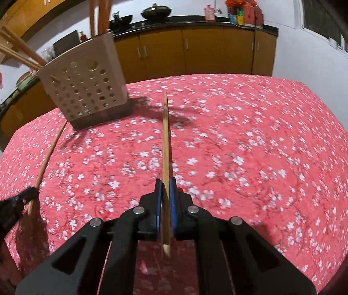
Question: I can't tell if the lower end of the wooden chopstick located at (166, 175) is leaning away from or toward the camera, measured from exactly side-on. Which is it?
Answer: Toward.

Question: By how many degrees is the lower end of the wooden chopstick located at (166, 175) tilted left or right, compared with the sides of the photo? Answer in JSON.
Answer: {"direction": "none", "degrees": 0}

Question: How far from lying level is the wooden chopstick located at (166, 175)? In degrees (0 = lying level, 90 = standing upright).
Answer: 4 degrees.

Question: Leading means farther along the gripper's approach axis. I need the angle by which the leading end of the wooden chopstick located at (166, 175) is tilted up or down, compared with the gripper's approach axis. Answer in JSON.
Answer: {"direction": "up", "degrees": 32}

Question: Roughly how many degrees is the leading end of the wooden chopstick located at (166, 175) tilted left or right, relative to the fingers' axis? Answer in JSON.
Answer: {"direction": "none", "degrees": 0}

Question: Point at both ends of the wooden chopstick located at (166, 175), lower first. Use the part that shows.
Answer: (166, 257) and (165, 92)

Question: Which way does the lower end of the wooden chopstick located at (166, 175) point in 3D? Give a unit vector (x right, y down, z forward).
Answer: (0.04, 0.73, -0.69)

